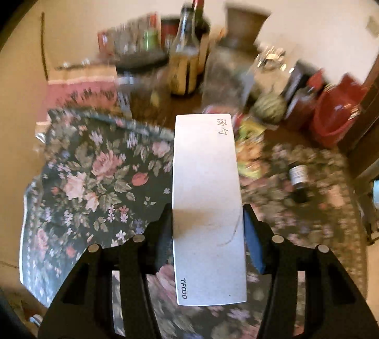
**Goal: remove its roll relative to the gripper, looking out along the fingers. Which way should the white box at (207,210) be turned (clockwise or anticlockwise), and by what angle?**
turn it clockwise by 3°

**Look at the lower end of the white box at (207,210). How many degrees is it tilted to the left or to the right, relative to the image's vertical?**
right by 2°

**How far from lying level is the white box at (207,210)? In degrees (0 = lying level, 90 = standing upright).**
11°

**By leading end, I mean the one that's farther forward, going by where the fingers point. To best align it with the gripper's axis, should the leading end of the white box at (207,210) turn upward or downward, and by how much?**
turn it down by 54°

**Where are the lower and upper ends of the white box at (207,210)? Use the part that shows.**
(211,305) and (204,113)

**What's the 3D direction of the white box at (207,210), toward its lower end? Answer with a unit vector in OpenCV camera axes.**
(0.00, 0.94, -0.34)

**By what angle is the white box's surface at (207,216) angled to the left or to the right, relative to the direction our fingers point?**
right by 1°

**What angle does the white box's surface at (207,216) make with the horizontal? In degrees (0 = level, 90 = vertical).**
12°

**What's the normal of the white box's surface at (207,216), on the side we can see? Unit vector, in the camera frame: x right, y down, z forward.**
(-0.08, -0.35, -0.93)

